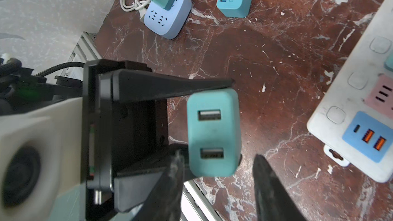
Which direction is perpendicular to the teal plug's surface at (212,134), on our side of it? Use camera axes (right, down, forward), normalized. [-0.29, 0.09, -0.95]
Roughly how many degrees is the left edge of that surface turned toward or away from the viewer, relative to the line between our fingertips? 12° away
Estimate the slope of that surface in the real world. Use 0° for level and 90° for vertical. 20°
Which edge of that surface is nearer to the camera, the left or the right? right
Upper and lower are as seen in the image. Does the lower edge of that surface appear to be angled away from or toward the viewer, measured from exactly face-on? away
